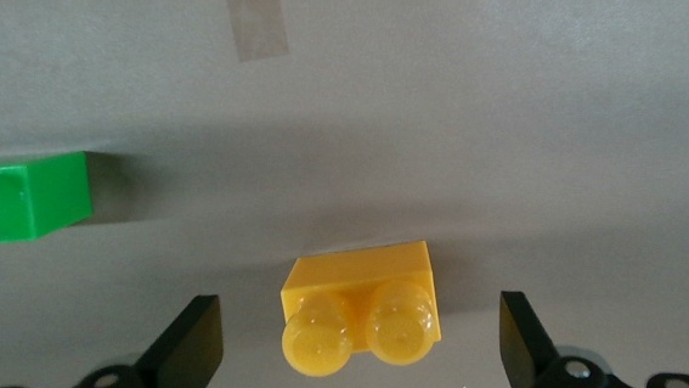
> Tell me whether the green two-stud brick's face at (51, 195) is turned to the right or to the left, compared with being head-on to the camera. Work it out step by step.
Normal (right, down, forward): [0.99, -0.08, -0.09]
Result: to the right
